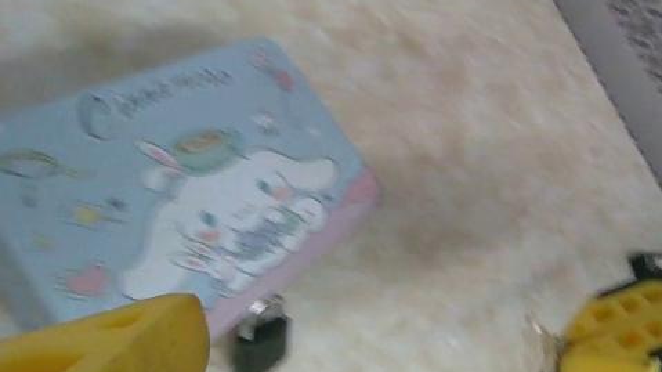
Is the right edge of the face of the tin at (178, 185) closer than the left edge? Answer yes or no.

No

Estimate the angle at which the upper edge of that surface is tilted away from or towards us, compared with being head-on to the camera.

Away by 23°

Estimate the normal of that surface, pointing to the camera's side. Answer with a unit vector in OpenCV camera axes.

x=0.47, y=-0.38, z=-0.80

